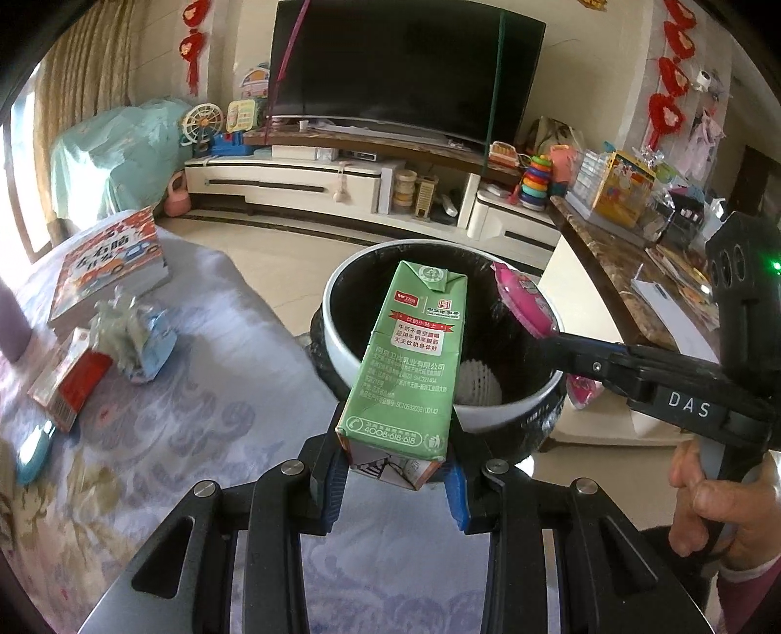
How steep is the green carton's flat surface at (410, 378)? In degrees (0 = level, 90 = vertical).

3°.

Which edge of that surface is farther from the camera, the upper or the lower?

Upper.

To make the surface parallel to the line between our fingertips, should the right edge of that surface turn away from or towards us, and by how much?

Turn it 3° towards us.

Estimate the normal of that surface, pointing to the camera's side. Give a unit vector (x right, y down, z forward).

(0.07, -0.70, -0.71)

